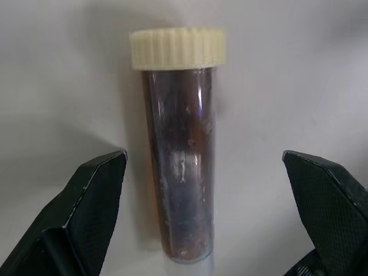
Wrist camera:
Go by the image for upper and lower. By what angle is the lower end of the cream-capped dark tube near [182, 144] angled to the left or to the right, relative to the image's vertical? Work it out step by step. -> Ends: lower [192, 263]; upper [172, 28]
Result: to the right by 5 degrees
